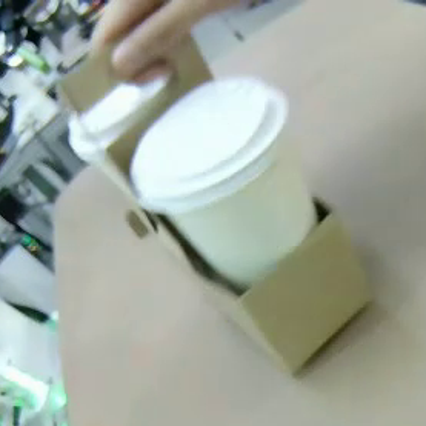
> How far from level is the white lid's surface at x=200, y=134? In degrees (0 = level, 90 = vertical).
17°
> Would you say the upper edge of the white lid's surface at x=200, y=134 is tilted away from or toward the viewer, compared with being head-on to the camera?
away
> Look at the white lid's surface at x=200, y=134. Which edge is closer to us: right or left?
right
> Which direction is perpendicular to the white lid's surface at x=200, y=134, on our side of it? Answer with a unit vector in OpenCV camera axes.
x=-0.44, y=-0.56, z=-0.70
